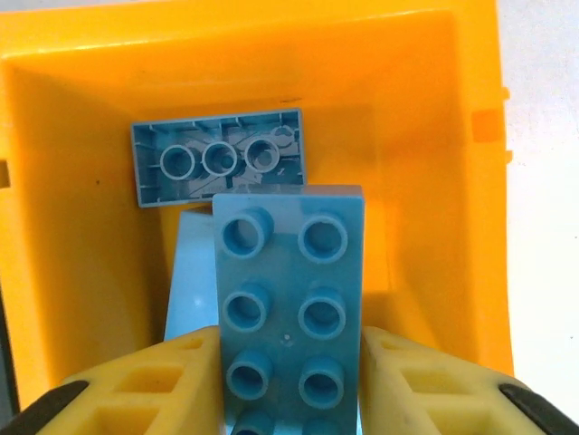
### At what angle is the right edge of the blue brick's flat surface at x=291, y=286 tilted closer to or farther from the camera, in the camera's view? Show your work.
Normal (right, down, forward): (-0.09, 0.18, -0.98)
Result: Closer by 5 deg

